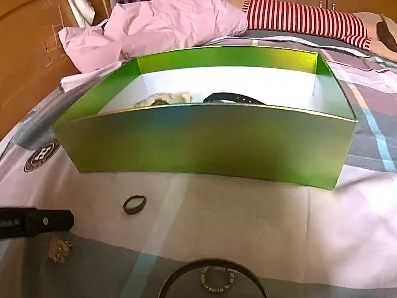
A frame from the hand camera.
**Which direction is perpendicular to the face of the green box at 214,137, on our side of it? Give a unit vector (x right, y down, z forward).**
(-0.26, 0.62, -0.74)

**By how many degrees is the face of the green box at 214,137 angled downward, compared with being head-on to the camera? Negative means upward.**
36

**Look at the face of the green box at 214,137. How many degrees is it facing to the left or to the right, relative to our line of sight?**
To the left by 15 deg.

